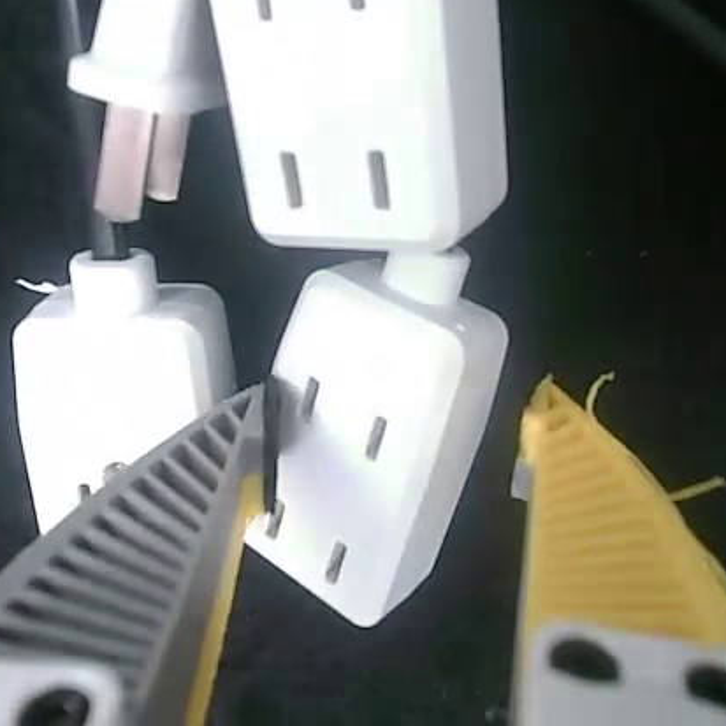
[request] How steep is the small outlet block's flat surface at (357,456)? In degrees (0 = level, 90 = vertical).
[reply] 25 deg
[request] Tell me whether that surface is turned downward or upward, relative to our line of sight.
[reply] down
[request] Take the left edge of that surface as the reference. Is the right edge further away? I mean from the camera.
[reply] no
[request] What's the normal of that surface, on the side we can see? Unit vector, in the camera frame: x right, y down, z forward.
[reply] x=-0.44, y=0.29, z=-0.85
